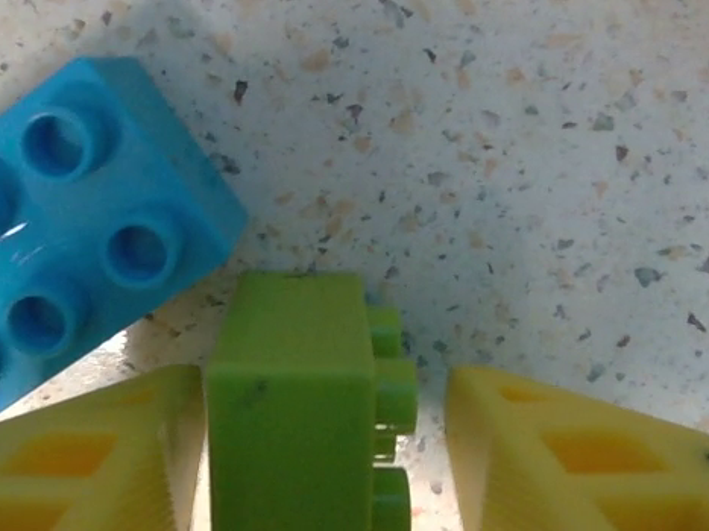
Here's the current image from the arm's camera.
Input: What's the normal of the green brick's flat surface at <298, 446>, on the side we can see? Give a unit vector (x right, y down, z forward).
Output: [0.06, 0.35, -0.93]
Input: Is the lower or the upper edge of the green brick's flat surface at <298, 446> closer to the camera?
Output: The upper edge.
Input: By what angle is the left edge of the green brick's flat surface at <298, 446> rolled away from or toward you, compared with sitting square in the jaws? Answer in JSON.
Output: {"direction": "none", "degrees": 0}
